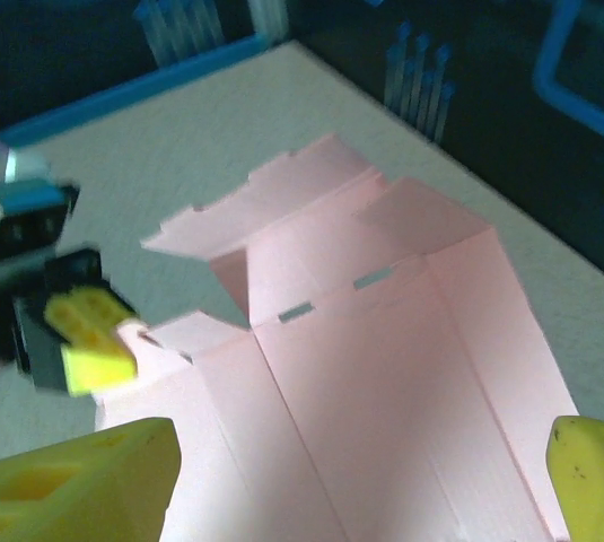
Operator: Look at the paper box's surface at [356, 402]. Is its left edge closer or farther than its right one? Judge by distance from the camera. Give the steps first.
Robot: Normal (right, down, forward): x=-0.48, y=-0.10, z=-0.87
Result: Farther
